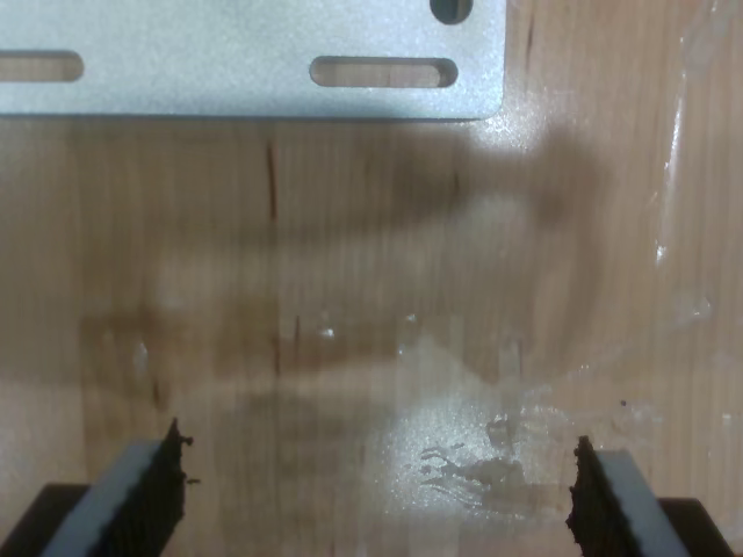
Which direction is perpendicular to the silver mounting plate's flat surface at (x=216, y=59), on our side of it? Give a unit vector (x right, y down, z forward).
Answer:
(0.11, 0.19, -0.98)
